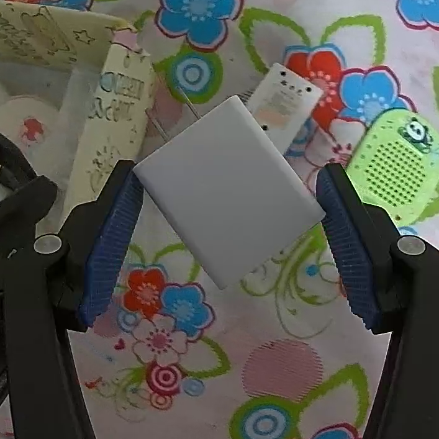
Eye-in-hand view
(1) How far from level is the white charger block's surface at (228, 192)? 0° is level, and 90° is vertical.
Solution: 10 degrees
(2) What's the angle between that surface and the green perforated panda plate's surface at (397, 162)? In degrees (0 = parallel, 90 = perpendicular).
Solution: 10 degrees
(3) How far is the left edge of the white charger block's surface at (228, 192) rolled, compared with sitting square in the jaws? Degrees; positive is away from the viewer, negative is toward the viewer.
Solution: 5
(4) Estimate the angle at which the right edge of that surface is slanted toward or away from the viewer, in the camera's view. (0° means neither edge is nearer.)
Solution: 5 degrees toward
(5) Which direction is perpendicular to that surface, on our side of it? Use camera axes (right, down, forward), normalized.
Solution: (-0.11, 0.12, -0.99)
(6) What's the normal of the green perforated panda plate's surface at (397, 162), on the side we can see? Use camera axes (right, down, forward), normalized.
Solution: (-0.03, -0.04, -1.00)
